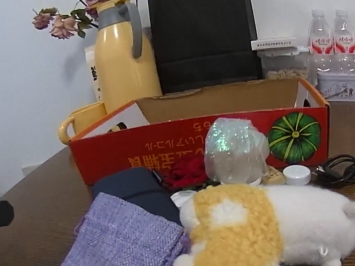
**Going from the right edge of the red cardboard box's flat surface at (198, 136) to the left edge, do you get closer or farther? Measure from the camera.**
Farther

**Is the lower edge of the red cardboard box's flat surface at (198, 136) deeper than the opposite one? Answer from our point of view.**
Yep

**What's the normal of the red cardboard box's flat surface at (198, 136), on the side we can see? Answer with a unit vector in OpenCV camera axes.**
[-0.26, 0.37, -0.89]

